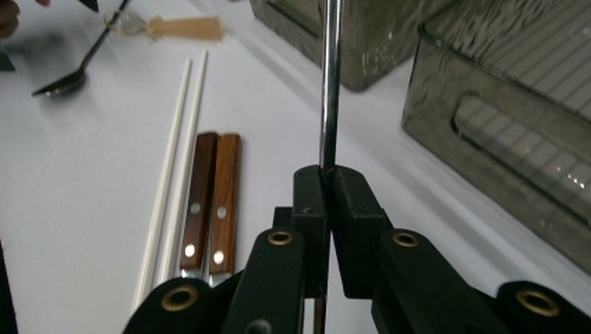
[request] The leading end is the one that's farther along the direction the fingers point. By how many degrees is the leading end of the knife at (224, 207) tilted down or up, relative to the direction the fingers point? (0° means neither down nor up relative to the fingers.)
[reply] 42° up
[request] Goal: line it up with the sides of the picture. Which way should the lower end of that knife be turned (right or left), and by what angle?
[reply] turn it 4° right
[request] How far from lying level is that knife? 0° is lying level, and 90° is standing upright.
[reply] 0°
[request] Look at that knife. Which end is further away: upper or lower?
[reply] upper
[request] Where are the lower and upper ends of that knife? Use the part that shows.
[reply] (219, 285) and (229, 133)
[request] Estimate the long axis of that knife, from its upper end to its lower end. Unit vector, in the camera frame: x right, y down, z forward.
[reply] (0.05, 0.87, -0.50)
